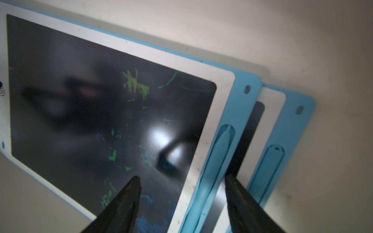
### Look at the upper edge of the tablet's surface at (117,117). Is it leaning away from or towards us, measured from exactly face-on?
Towards.

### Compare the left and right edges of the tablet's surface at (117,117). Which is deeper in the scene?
Left.

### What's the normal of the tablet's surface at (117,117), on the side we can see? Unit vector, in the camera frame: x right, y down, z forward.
(-0.26, 0.24, -0.93)

